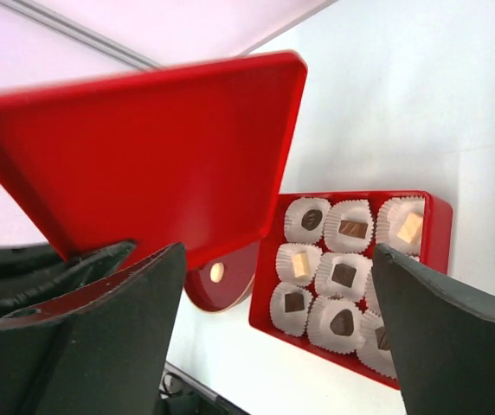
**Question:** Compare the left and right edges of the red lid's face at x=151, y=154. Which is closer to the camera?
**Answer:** left

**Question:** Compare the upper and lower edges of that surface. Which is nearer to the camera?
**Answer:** upper

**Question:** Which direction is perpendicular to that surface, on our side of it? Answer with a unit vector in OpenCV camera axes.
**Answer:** x=0.40, y=0.76, z=-0.52

